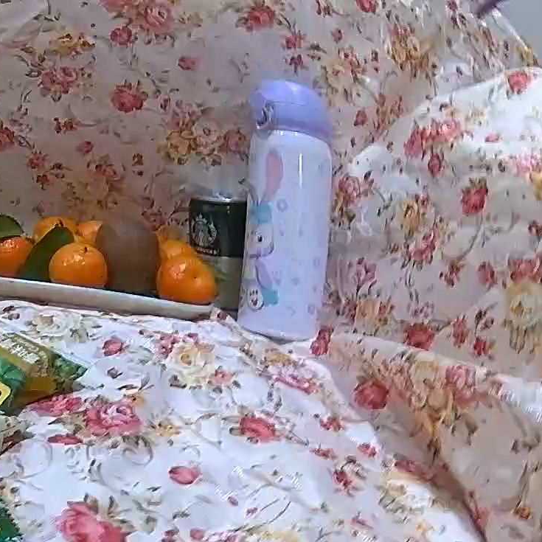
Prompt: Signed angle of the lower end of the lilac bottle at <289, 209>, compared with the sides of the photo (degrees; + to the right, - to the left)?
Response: -5

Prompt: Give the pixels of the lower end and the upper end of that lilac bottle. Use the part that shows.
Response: <272, 337> and <293, 82>

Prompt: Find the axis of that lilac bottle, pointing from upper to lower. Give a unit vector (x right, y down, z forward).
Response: [-0.17, 0.99, -0.01]

